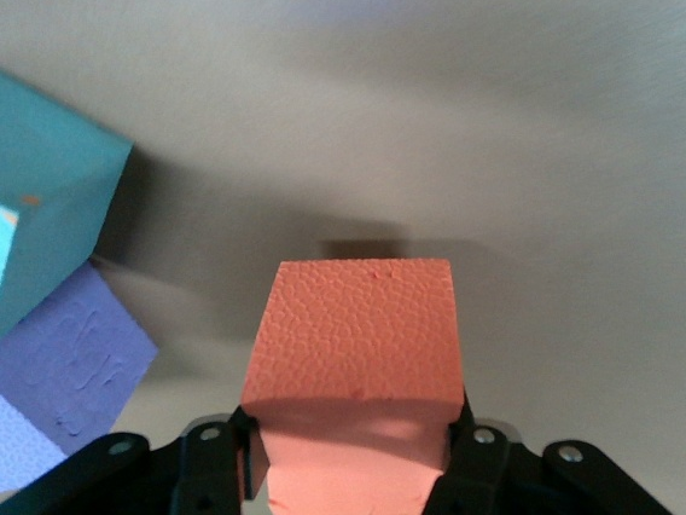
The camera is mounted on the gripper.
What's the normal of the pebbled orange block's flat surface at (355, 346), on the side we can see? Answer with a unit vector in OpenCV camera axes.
x=-0.07, y=-0.74, z=-0.67

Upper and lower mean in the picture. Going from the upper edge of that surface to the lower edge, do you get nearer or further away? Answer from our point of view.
nearer

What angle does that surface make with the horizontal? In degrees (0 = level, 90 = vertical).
80 degrees

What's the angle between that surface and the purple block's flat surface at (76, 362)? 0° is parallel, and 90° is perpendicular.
71 degrees

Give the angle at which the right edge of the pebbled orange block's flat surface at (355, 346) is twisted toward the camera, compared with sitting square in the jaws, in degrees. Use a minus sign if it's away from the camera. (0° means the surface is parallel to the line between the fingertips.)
-1

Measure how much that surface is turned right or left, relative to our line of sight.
4 degrees left

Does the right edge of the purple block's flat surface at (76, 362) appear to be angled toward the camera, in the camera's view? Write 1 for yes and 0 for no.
0

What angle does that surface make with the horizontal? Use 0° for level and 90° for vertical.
89 degrees

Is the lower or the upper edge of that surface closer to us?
lower

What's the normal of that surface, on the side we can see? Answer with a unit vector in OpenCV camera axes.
x=0.92, y=-0.25, z=-0.30

